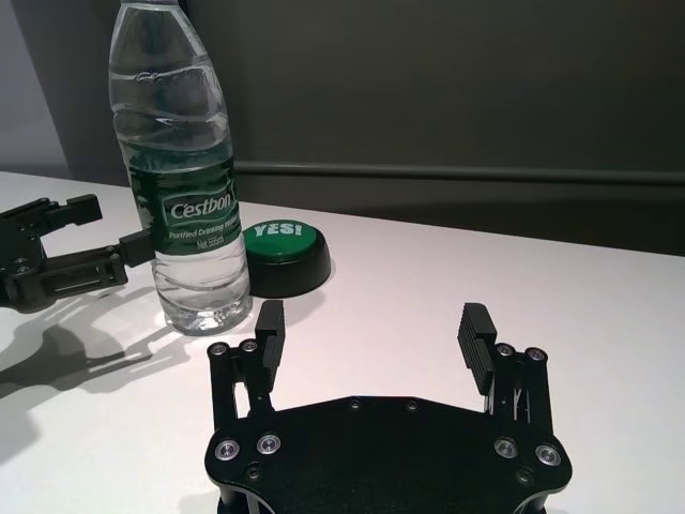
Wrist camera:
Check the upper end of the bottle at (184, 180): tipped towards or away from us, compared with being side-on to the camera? Towards us
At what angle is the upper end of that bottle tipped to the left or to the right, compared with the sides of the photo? To the left by 11 degrees
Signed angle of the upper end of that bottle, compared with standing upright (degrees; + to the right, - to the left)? 1
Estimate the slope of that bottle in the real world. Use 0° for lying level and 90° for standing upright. 89 degrees
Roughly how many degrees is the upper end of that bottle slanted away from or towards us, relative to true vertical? 0 degrees
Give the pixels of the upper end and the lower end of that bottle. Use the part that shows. (149, 0) and (214, 333)
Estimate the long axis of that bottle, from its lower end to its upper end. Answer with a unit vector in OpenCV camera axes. x=0.00, y=-0.86, z=-0.51
